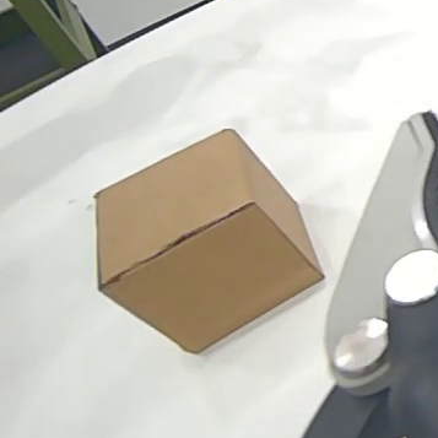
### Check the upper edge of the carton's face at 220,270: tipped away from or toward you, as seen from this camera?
toward me

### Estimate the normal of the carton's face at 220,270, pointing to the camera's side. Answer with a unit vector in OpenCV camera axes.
[0.17, 0.57, -0.81]

